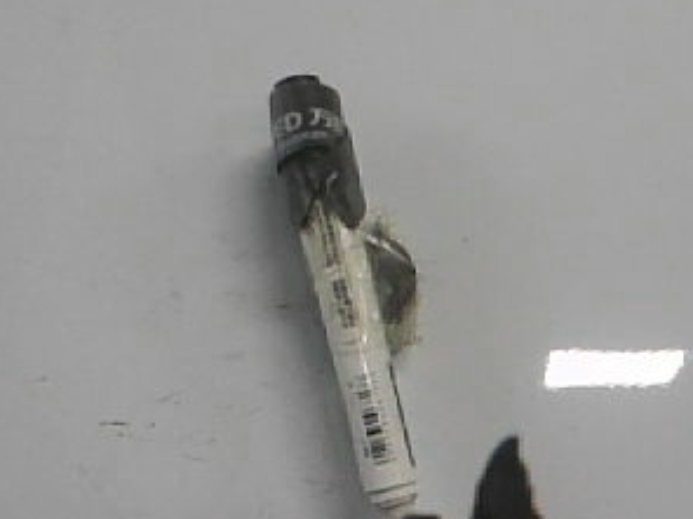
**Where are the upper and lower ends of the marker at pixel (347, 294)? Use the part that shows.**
(298, 75) and (393, 507)

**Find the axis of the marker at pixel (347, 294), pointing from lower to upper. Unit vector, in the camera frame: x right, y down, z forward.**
[-0.21, -0.97, 0.08]

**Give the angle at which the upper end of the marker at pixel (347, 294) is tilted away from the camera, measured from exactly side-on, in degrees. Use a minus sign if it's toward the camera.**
3

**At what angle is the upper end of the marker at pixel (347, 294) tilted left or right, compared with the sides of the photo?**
12 deg left

